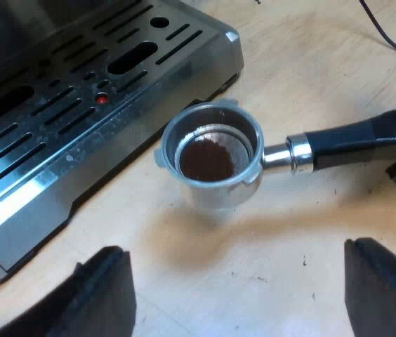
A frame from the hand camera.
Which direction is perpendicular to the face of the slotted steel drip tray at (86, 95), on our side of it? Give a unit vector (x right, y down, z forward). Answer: [0.02, -0.61, -0.79]
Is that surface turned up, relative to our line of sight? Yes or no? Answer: yes
